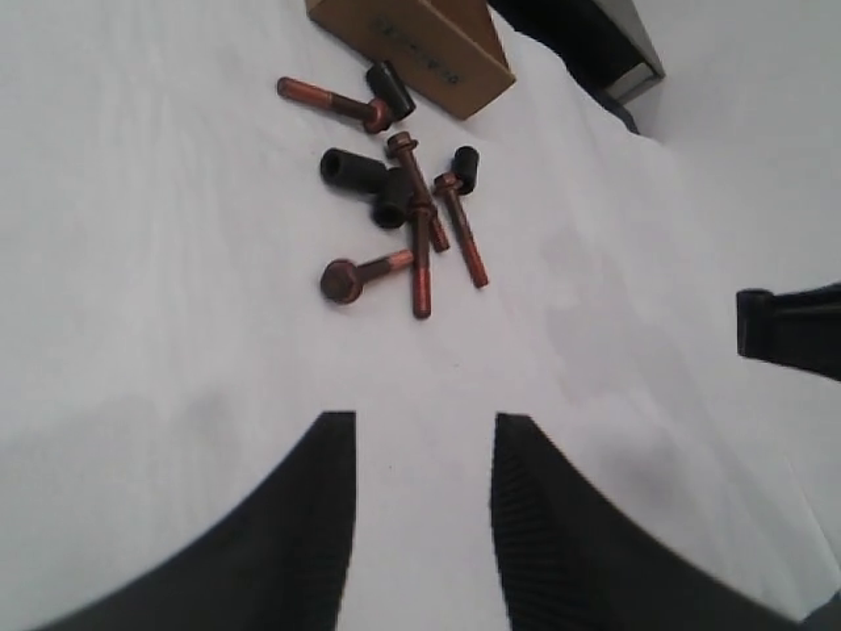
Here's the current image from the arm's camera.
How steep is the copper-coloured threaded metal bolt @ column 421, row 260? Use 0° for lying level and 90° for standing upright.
4 degrees
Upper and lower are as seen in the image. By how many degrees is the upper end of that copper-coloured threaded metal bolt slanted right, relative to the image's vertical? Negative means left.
-1
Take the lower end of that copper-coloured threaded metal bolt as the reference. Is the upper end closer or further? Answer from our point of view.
further
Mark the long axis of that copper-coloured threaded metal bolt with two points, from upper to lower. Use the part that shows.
column 420, row 201 and column 422, row 318
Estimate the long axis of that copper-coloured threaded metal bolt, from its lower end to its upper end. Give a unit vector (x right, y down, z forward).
[-0.02, -0.89, 0.45]
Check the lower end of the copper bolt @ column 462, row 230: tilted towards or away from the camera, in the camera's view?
towards the camera
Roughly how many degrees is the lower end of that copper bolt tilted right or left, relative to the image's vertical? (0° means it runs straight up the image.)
20 degrees right
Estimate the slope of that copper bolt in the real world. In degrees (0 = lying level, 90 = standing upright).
5 degrees
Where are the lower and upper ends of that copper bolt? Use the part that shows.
column 482, row 286 and column 442, row 174
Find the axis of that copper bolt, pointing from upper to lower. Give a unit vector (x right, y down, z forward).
[0.32, 0.94, -0.10]
